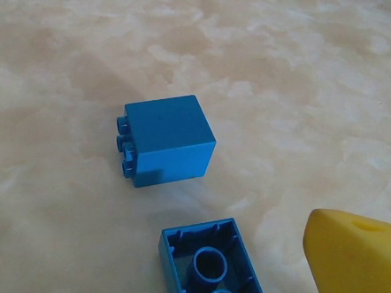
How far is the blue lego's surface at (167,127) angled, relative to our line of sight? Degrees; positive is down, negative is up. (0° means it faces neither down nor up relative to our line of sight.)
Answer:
-37
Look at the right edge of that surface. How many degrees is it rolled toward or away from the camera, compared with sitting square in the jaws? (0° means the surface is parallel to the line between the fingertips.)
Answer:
1° away.
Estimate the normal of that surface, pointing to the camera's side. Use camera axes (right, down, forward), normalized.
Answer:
[0.17, -0.55, -0.82]
